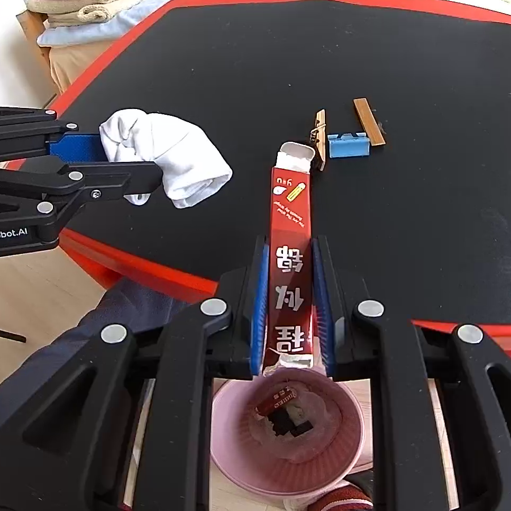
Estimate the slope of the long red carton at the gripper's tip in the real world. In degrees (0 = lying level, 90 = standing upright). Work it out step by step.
Ends: upper (291, 143); lower (291, 366)
Axis, lower to upper (right, down, forward): [0.06, -0.89, 0.45]
Up: [-0.19, -0.43, -0.88]
Result: 1°.
